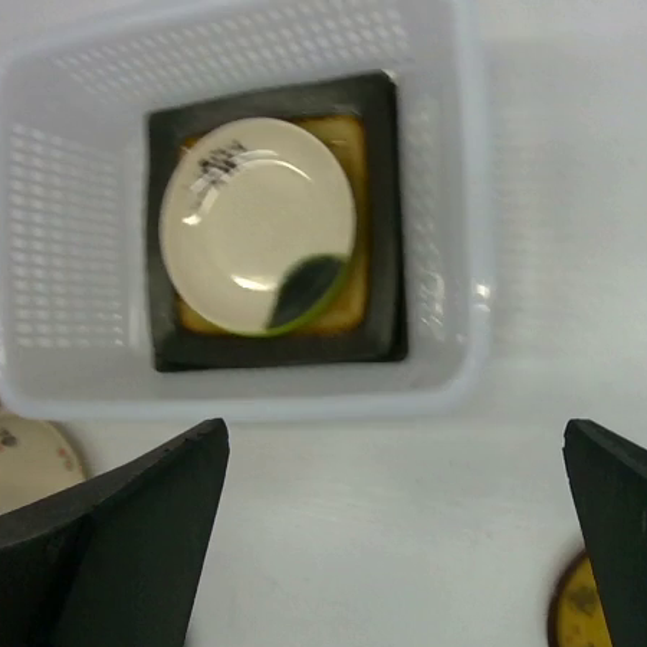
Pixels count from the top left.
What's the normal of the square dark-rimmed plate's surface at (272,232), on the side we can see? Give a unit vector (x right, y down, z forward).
[-0.36, -0.05, -0.93]
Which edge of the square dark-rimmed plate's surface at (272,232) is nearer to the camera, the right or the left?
Right.
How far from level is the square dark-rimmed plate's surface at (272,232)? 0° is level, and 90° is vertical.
1 degree.
